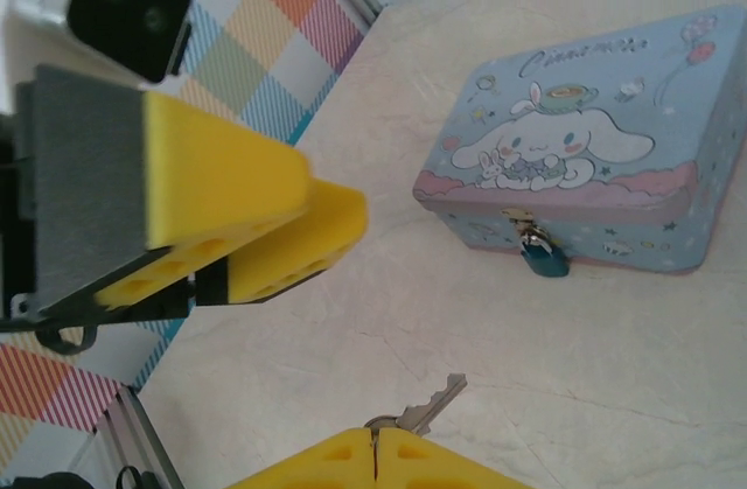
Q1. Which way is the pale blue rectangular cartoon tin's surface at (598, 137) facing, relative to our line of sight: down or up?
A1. up

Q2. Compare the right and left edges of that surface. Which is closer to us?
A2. the right edge

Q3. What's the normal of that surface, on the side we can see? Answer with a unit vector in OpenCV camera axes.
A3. [-0.62, -0.50, -0.61]

